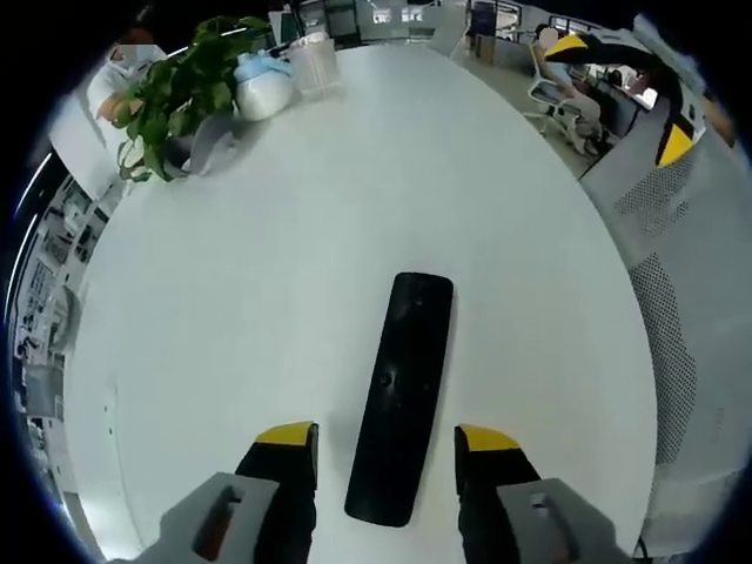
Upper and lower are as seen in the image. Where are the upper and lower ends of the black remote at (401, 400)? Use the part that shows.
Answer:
(425, 274) and (372, 522)
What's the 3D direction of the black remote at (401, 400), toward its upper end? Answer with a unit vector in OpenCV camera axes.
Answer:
x=0.23, y=-0.88, z=0.42
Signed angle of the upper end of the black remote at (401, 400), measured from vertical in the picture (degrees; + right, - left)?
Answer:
12
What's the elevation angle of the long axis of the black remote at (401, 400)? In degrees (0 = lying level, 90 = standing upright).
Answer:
0°
